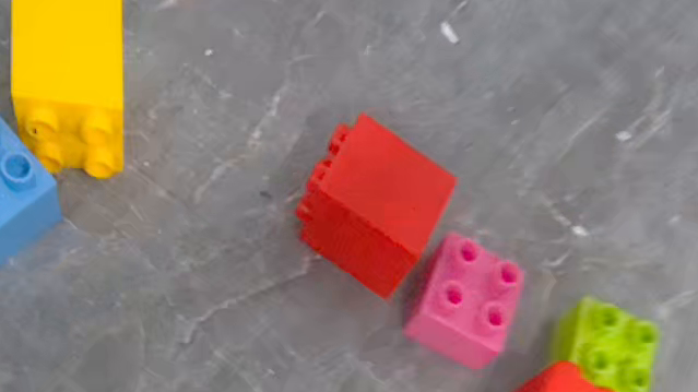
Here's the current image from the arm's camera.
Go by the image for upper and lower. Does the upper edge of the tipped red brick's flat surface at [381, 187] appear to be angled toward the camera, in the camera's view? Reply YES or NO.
NO
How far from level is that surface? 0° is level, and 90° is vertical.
1 degree
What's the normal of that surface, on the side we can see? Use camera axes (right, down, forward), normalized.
[0.28, -0.49, -0.83]
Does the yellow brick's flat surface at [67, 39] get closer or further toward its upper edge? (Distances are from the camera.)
Further
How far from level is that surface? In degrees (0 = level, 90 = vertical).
1 degree
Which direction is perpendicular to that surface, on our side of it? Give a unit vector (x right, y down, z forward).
[0.27, -0.50, -0.82]
